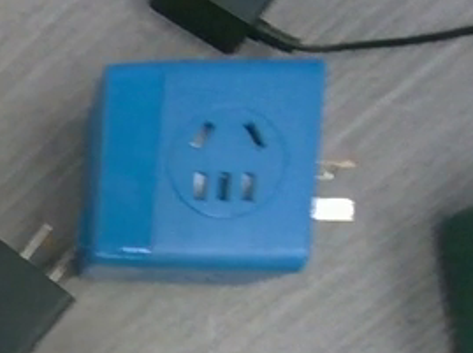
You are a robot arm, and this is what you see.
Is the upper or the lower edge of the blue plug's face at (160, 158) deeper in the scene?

Upper.

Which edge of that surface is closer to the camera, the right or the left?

Left.

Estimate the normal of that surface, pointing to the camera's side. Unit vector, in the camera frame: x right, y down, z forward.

x=0.25, y=-0.18, z=-0.95

